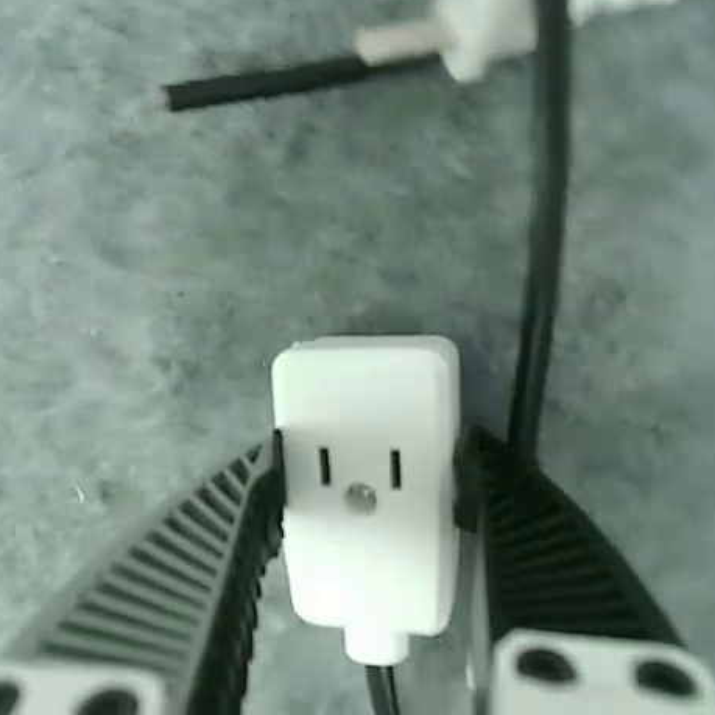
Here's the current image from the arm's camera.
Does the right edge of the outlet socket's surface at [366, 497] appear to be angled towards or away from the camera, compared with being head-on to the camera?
Towards.
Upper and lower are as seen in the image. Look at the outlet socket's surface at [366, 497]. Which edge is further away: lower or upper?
Lower.
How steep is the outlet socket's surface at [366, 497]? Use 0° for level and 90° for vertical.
6°.
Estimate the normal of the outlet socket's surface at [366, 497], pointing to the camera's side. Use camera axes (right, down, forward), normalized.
x=-0.20, y=0.21, z=-0.96
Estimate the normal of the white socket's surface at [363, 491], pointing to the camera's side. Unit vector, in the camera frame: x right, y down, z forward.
x=-0.20, y=0.21, z=-0.96
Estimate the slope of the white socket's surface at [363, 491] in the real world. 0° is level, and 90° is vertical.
6°.
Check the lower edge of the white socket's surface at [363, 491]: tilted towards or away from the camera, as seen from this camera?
Away.
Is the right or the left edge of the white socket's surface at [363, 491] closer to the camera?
Right.
